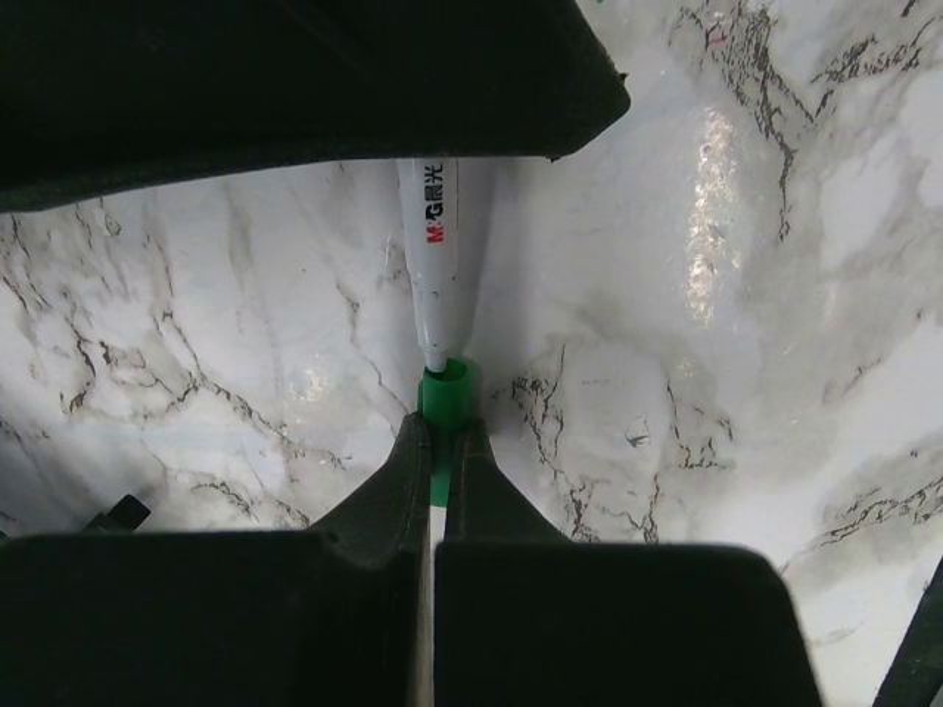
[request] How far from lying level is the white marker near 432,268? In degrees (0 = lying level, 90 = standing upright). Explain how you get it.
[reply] Ends: upper 426,159; lower 438,372
Axis, lower to upper (right, down, forward): x=0.01, y=-0.67, z=-0.74
Up: x=-0.11, y=0.46, z=-0.88
Result: 20°
